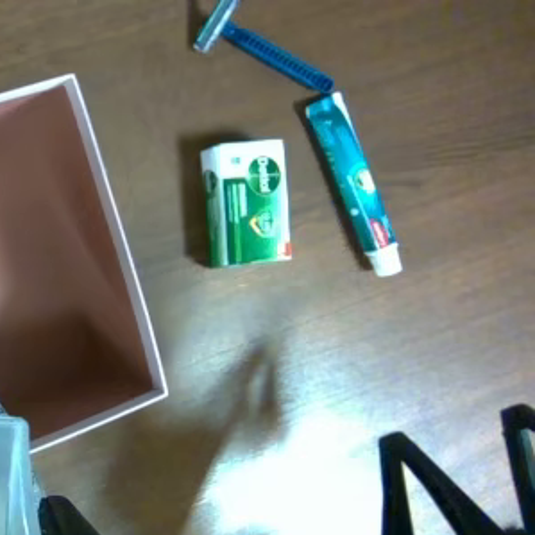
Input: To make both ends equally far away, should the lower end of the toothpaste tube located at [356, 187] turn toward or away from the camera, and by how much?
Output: turn it 6° toward the camera
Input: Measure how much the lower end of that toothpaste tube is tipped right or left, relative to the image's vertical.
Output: 21° right
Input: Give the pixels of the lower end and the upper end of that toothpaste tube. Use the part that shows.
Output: [390, 275] and [322, 99]
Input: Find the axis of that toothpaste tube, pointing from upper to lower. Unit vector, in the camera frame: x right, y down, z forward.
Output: (0.35, 0.92, 0.17)
